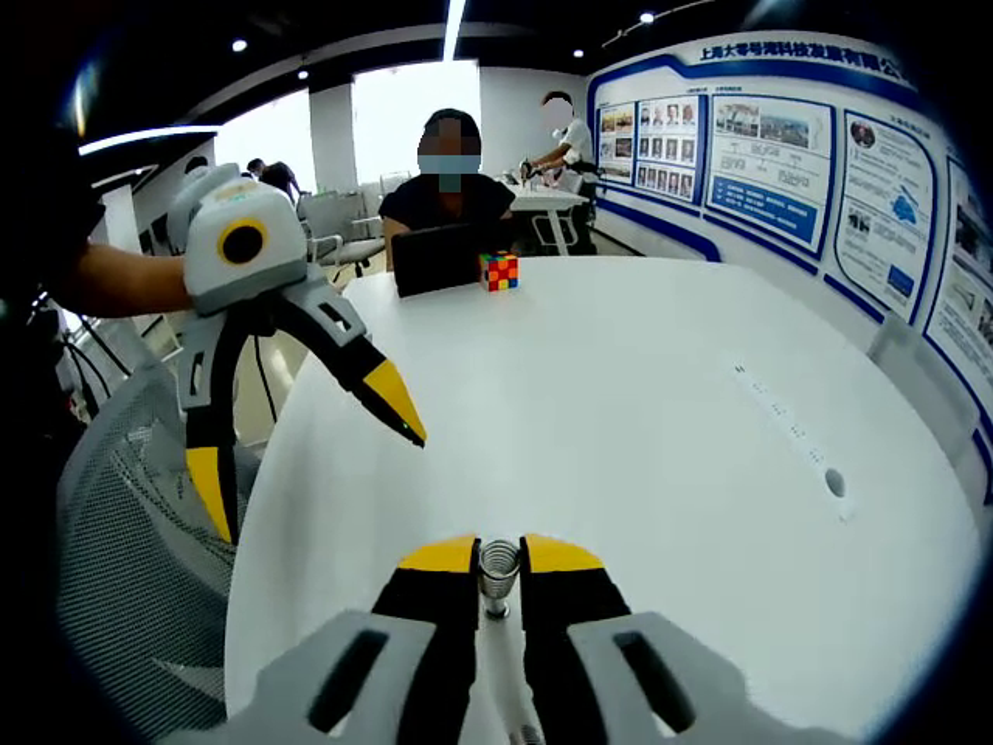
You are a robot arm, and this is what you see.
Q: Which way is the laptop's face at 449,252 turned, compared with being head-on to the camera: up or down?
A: Down
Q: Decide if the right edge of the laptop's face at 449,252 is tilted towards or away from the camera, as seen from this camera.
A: Away
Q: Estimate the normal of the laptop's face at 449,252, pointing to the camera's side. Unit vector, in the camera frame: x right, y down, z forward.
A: x=0.41, y=0.70, z=-0.59
